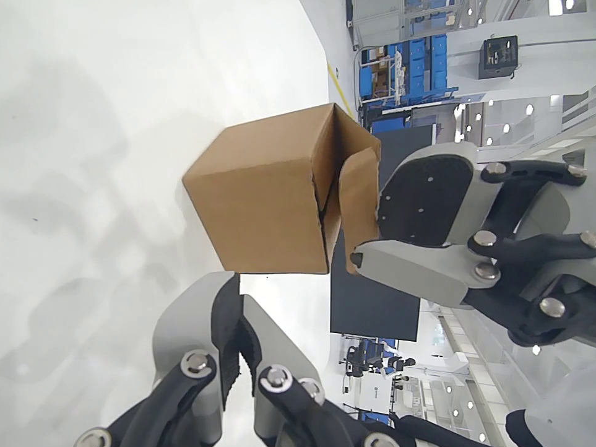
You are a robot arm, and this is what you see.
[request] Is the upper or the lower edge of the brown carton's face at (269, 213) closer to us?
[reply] Upper.
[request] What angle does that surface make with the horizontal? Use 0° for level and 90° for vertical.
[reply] 89 deg.
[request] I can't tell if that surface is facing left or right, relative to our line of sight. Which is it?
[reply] Left.
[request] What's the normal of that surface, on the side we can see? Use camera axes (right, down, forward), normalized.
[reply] (-0.22, 0.57, -0.79)
